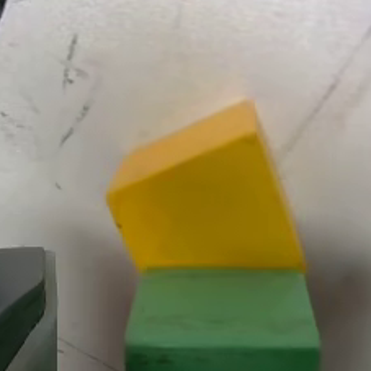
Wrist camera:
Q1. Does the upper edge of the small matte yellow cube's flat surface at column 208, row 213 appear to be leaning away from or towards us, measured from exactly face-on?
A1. Towards.

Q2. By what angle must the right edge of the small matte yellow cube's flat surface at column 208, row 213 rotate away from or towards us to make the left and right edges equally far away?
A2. Turn it away from us by 3°.

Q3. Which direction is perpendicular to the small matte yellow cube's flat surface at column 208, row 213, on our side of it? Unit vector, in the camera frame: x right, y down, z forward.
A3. [-0.08, 0.30, -0.95]

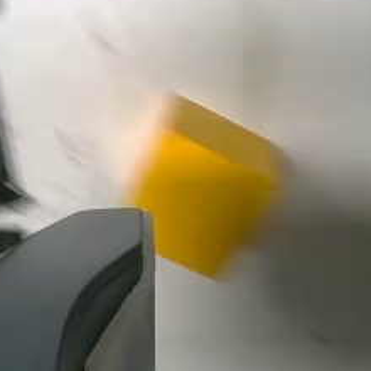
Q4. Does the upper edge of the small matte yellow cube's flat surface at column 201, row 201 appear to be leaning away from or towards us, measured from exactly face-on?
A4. Towards.

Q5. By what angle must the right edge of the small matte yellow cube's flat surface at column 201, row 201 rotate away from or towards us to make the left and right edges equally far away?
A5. Turn it away from us by 3°.

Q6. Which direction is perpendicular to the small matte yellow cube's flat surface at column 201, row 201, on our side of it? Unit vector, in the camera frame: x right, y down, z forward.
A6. [-0.07, 0.40, -0.91]

